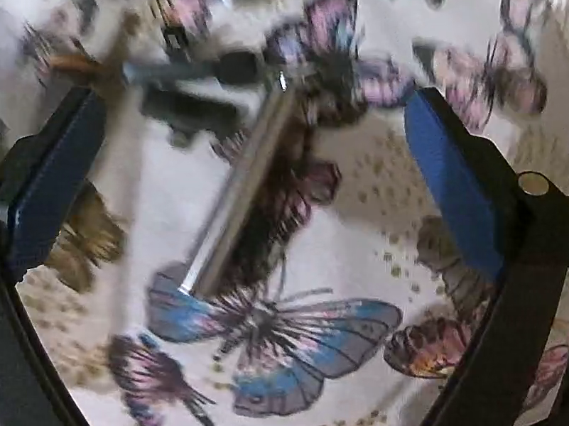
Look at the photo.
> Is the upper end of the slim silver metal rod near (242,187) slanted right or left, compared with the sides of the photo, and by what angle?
25° right
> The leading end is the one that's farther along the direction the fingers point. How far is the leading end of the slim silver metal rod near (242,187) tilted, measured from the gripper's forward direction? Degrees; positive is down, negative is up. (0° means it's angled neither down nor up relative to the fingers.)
-37
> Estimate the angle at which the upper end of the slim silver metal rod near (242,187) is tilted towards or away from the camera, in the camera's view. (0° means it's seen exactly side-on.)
11° away
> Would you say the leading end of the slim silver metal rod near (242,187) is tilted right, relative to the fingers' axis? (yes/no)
yes
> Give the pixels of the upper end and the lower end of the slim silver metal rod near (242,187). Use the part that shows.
(292,76) and (188,295)
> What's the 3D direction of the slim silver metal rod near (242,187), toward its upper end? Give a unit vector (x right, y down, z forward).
x=0.37, y=-0.91, z=0.16
